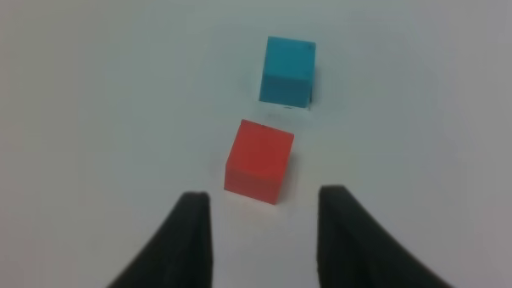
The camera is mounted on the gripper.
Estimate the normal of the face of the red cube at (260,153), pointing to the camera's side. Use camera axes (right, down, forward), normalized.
[0.11, -0.43, -0.90]

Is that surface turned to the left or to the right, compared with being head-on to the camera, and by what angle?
to the right by 7°

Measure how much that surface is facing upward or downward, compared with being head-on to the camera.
upward by 25°

